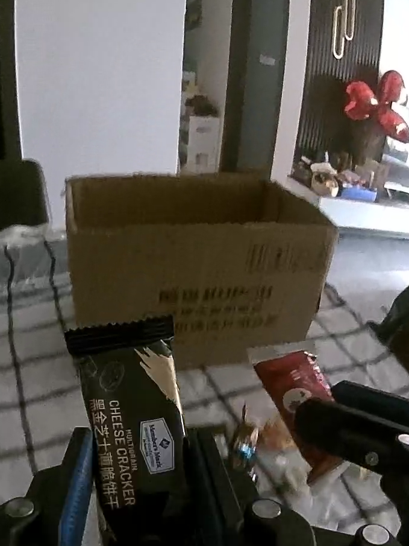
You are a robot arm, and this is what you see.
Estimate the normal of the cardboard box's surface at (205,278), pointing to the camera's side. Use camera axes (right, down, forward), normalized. x=0.29, y=0.52, z=-0.80
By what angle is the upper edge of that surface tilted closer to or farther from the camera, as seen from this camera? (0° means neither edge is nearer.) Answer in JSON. {"direction": "closer", "degrees": 34}
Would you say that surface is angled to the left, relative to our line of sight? no
